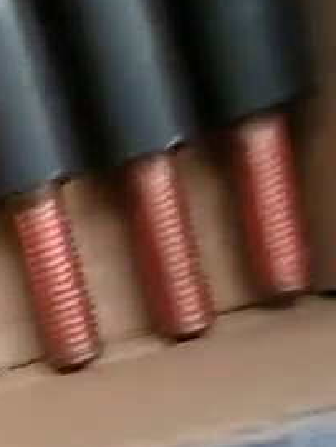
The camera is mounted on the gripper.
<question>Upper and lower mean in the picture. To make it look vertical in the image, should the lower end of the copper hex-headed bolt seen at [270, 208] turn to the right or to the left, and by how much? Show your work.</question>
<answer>Ends: lower [286, 299]; upper [253, 116]
Result: Turn it 10 degrees to the left</answer>
